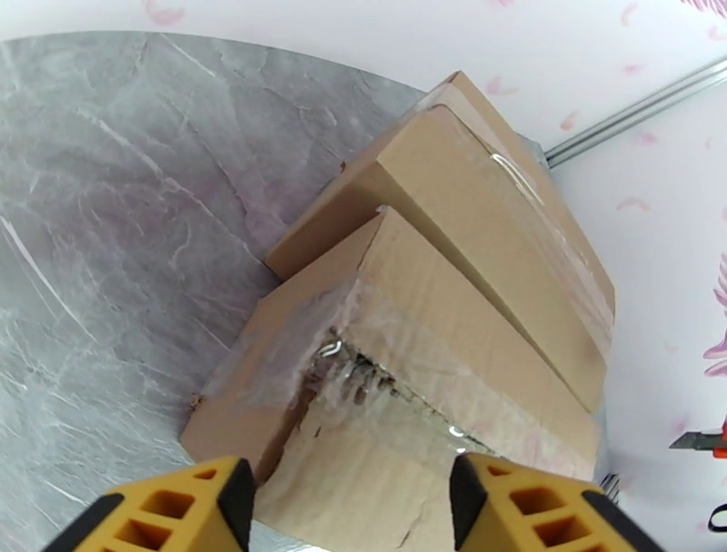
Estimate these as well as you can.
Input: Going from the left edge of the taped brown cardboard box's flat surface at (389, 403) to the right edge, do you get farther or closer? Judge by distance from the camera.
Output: farther
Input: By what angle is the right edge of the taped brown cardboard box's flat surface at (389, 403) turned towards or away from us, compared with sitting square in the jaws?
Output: 31° away
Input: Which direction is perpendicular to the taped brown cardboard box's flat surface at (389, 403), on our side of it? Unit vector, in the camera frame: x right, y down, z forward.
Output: [0.54, -0.32, -0.78]
